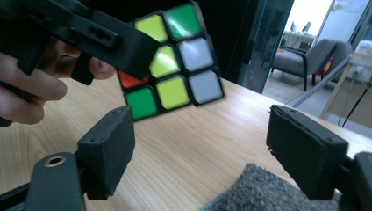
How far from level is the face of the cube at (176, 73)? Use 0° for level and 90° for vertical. 72°
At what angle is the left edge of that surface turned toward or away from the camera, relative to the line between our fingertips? Away from the camera by 3°
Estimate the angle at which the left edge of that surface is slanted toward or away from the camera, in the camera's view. Away from the camera by 5°
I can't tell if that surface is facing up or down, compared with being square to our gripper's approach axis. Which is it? Up
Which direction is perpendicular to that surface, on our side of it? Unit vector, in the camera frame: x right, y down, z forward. [-0.04, 0.13, -0.99]
